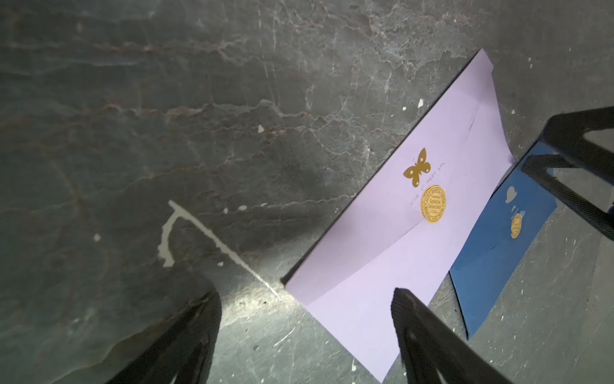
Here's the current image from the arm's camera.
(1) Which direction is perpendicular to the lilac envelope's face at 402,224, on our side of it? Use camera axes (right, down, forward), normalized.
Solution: [0.46, 0.15, -0.88]
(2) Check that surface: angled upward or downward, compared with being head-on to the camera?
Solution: downward
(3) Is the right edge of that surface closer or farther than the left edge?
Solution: farther
